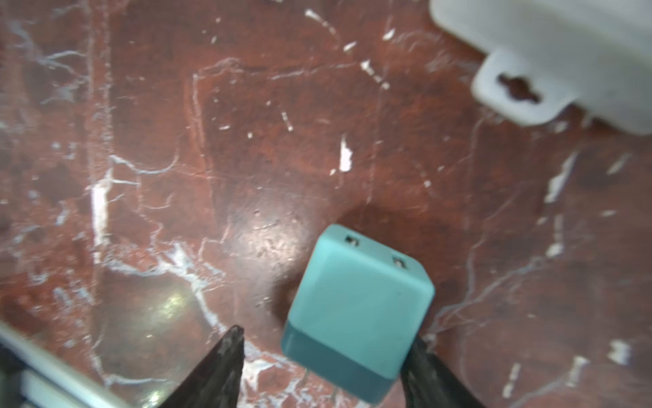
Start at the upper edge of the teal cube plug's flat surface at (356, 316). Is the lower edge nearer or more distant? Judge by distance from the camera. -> More distant
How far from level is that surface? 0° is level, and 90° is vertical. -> 5 degrees
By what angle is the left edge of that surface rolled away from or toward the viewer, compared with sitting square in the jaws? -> Away from the viewer by 9 degrees
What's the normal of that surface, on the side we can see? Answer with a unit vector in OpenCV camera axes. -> [-0.11, 0.11, -0.99]
